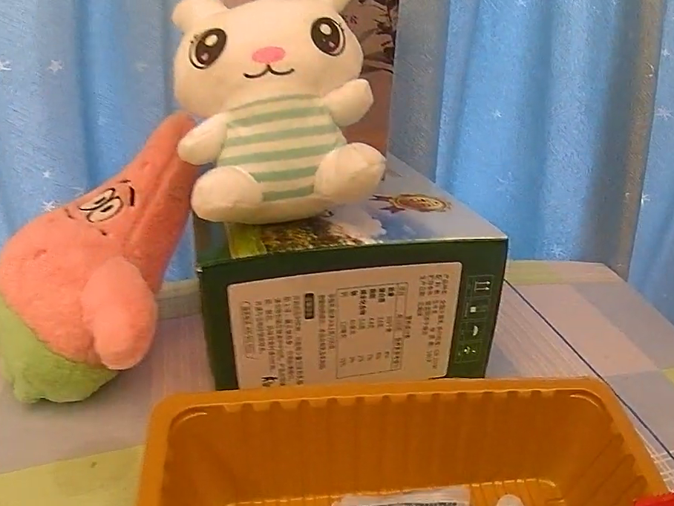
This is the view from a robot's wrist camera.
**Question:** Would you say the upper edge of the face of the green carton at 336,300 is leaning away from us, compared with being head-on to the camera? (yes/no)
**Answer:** no

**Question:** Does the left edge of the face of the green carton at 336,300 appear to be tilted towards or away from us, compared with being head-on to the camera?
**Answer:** towards us

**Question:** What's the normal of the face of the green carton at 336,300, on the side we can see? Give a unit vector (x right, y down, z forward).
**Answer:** (0.25, 0.35, -0.91)

